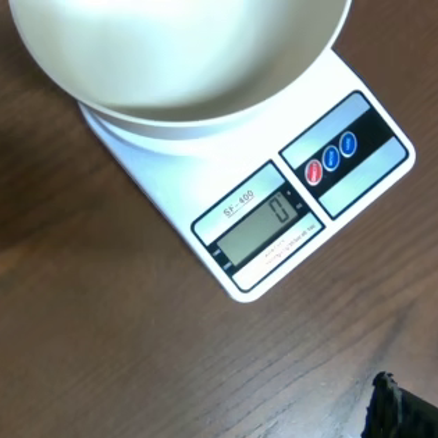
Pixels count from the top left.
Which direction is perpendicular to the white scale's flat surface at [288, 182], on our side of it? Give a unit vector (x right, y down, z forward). x=0.15, y=-0.12, z=-0.98
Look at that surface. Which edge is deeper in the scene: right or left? the right edge
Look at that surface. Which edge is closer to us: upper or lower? the lower edge
